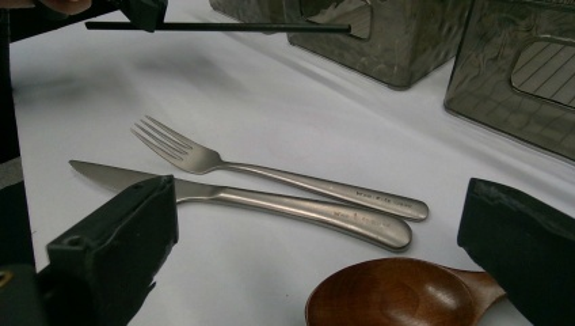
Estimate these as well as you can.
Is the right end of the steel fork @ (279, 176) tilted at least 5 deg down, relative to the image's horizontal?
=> yes
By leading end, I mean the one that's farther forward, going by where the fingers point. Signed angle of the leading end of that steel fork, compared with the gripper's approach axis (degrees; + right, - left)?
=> -65
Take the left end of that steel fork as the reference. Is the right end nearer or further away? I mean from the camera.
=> nearer
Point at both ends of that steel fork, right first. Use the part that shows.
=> (429, 212) and (127, 139)
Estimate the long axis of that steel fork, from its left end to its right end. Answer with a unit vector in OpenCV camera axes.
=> x=0.90, y=0.20, z=-0.38
